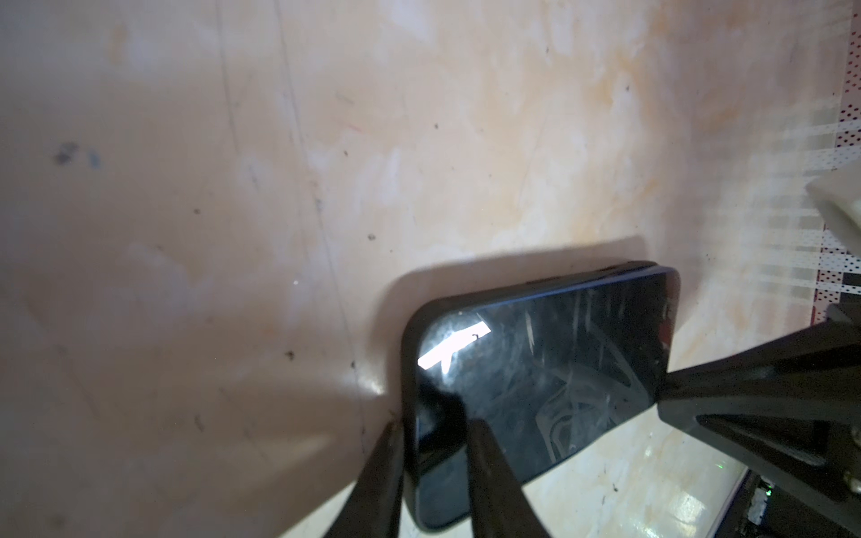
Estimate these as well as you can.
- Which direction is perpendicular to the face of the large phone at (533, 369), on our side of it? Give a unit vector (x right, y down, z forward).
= (0.44, 0.18, -0.88)
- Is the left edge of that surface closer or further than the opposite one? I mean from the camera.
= closer
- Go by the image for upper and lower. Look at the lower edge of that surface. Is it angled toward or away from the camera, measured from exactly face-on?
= away
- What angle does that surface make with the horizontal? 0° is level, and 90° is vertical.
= 4°
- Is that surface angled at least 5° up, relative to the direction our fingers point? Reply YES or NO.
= YES
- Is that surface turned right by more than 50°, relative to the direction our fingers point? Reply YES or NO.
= NO
